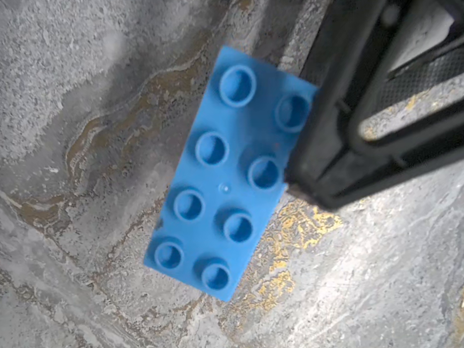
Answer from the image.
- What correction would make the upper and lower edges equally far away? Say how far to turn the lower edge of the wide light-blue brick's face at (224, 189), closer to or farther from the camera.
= turn it closer to the camera by 8°
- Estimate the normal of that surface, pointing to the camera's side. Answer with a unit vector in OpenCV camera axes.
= [-0.01, 0.10, -0.99]
